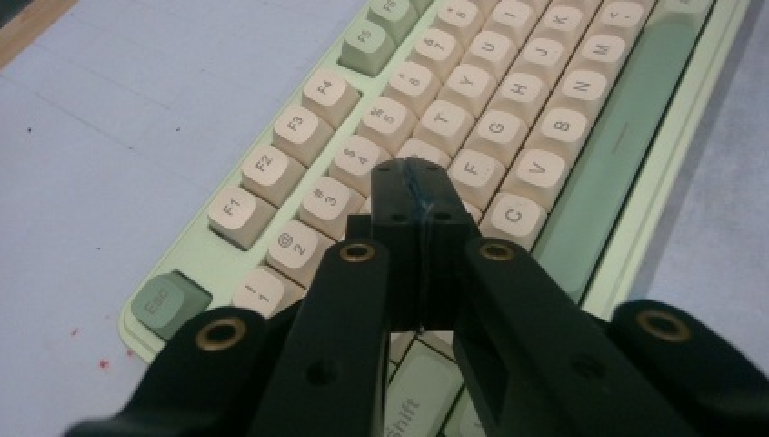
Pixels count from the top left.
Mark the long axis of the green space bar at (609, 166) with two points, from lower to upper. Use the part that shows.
(550, 289) and (681, 14)
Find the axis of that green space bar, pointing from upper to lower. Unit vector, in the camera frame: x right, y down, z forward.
x=-0.53, y=0.80, z=-0.28
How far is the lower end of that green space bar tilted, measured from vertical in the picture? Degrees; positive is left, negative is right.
25
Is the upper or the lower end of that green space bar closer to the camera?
the lower end
